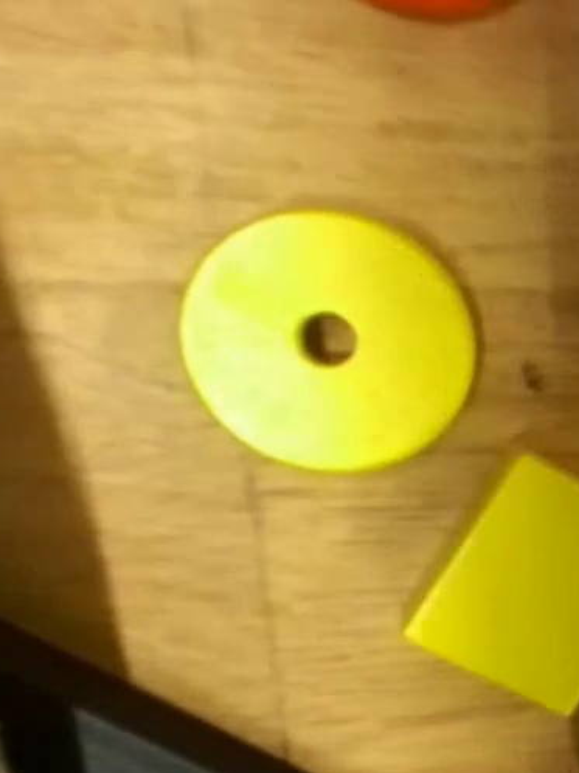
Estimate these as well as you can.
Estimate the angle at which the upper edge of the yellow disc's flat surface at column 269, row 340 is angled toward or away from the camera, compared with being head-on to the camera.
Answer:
2° toward
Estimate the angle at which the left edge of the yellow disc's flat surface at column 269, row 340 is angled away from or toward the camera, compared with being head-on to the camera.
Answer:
7° away
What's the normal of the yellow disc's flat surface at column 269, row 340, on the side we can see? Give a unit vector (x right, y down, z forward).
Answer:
x=-0.11, y=0.07, z=-0.99
